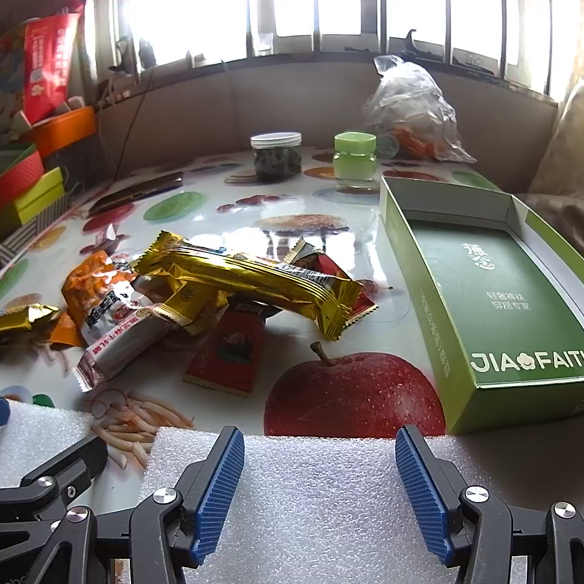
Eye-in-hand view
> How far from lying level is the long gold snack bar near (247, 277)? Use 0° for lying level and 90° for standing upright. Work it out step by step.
Ends: right (355, 307); left (138, 251)
Axis, left to right (right, down, forward): x=0.93, y=0.27, z=-0.24
Up: x=-0.08, y=-0.81, z=-0.59
Result: 8°
